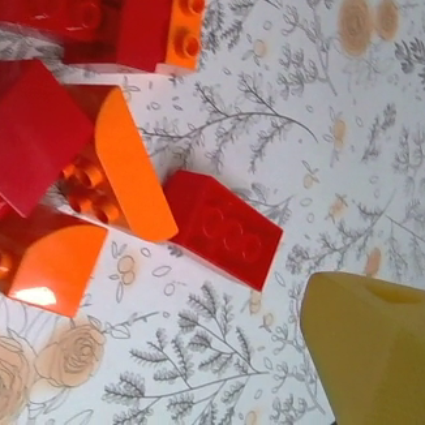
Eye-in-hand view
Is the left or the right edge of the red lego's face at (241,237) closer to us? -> The left edge
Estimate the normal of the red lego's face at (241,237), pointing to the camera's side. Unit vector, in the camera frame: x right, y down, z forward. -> (0.73, 0.27, -0.63)
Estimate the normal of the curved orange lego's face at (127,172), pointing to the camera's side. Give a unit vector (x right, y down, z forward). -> (0.76, 0.20, -0.62)
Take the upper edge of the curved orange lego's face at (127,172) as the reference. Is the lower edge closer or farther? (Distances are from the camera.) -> Farther
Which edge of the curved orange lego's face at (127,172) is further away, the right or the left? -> The right edge
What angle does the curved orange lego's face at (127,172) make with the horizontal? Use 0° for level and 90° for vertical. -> 1 degree
